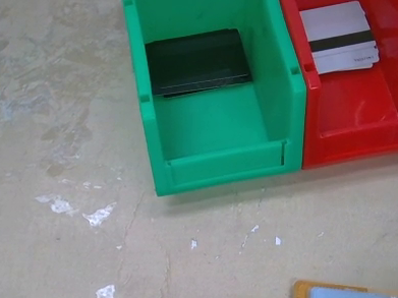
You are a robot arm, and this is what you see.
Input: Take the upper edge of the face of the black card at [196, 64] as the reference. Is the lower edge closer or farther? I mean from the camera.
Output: Closer
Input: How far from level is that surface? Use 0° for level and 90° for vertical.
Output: 1°
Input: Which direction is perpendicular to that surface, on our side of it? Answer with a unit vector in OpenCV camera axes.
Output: x=0.03, y=-0.45, z=-0.89
